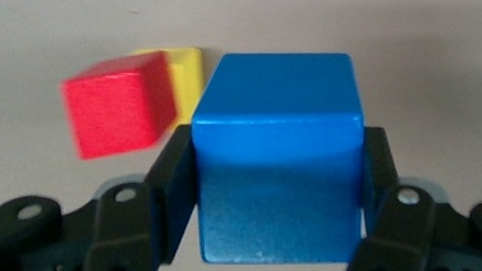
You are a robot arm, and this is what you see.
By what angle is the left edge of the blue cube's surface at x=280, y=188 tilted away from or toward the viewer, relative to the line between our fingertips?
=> 1 deg toward.
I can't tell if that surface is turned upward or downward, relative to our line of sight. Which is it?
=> Down.
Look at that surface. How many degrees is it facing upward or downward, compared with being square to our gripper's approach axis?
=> 1 deg down.
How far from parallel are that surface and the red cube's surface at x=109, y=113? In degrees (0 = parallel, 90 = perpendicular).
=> 4 deg.
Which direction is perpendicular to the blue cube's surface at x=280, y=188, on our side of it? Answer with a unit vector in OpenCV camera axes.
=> [-0.11, 0.44, -0.89]
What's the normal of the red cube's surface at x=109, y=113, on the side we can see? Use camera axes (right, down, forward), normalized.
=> [-0.16, 0.38, -0.91]
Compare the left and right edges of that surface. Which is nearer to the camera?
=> Right.
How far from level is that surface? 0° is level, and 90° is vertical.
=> 1 deg.
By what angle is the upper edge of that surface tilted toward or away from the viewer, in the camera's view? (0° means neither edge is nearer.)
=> 21 deg toward.
